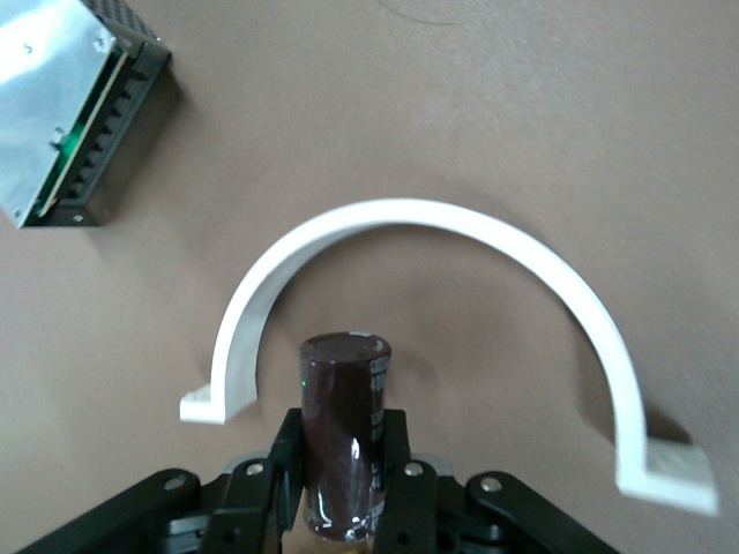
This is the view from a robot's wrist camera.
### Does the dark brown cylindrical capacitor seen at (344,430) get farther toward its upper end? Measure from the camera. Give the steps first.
Ends: upper (343,333); lower (345,541)
Axis, lower to upper (right, down, forward): (-0.01, -0.99, -0.10)
Result: no

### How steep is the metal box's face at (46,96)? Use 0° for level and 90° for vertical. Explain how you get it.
Normal (right, down, forward): (-0.35, 0.14, -0.93)
Up: (-0.36, 0.13, -0.93)
Result: 1°

